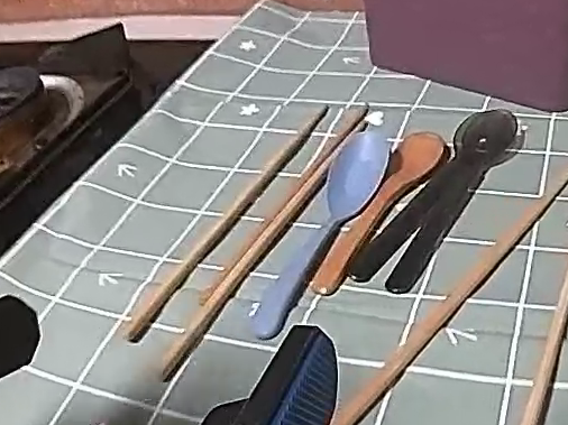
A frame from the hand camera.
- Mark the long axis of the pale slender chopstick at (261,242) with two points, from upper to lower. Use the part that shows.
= (367,108) and (161,379)
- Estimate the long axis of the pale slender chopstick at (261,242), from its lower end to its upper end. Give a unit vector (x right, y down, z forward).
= [0.47, -0.59, 0.66]
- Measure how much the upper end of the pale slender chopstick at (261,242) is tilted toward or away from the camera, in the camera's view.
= 41° away
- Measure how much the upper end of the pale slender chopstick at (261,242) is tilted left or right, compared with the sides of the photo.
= 37° right
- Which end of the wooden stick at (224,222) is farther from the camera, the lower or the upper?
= Upper
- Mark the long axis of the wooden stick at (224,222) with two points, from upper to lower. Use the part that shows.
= (327,108) and (127,339)
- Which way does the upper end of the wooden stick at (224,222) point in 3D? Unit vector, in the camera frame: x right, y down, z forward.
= [0.47, -0.58, 0.66]
